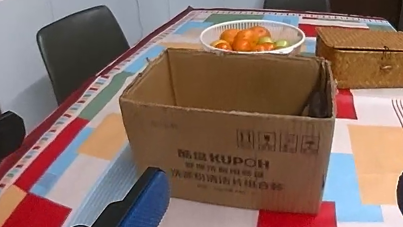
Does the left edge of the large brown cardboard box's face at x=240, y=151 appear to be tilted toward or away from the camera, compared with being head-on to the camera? Away from the camera.
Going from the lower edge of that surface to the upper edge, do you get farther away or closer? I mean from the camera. Closer.
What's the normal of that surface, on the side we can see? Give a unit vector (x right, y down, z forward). [-0.31, 0.57, -0.76]
